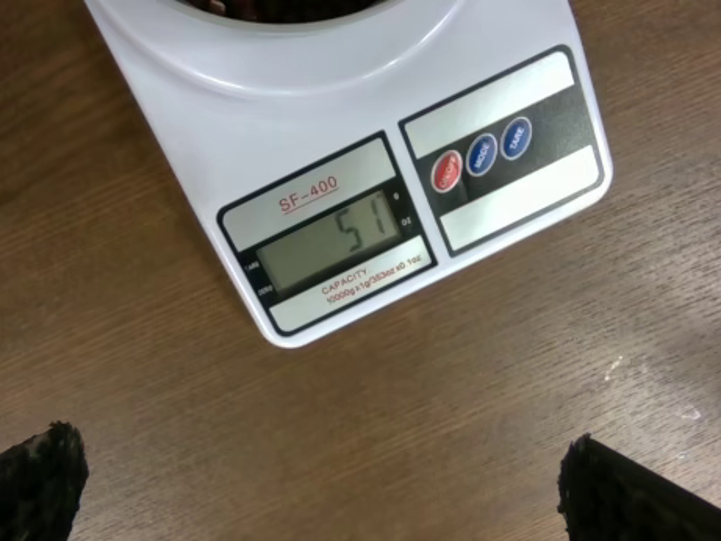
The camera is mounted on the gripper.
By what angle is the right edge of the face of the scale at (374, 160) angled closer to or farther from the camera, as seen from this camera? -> 12 degrees farther
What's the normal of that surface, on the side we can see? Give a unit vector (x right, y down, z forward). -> (0.19, 0.26, -0.95)
